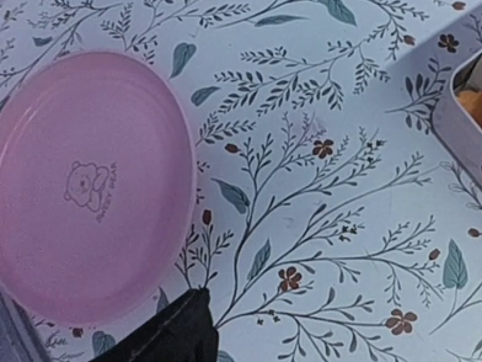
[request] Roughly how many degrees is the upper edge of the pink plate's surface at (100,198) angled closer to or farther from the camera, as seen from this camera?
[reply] 10° farther
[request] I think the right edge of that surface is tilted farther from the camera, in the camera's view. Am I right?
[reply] no
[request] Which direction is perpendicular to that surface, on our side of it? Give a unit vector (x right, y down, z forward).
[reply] (-0.22, -0.18, -0.96)
